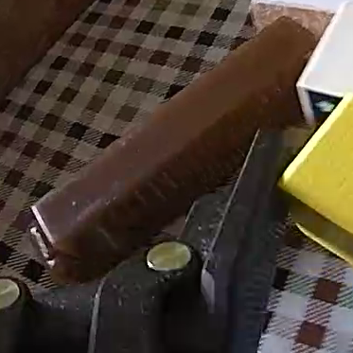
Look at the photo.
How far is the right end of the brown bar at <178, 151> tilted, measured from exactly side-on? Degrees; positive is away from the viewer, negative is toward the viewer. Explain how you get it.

Ends: right <313, 35>; left <46, 266>
Axis, left to right (right, down, forward): x=0.75, y=-0.66, z=0.01
Result: 3

